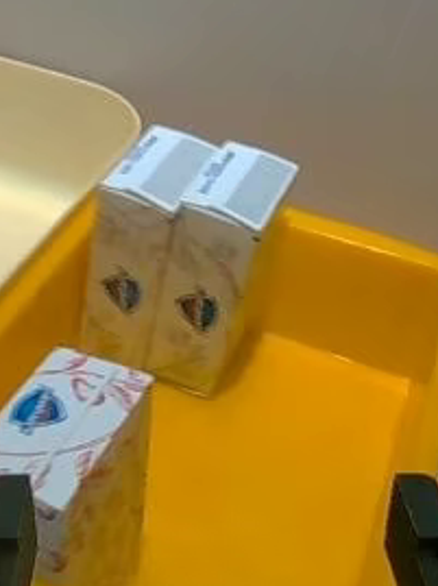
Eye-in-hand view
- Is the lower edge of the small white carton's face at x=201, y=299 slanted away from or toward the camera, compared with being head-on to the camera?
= away
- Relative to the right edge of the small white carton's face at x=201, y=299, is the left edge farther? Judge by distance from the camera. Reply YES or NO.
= YES
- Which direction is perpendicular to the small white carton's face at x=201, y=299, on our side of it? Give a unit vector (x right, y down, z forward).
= x=-0.31, y=0.55, z=-0.78
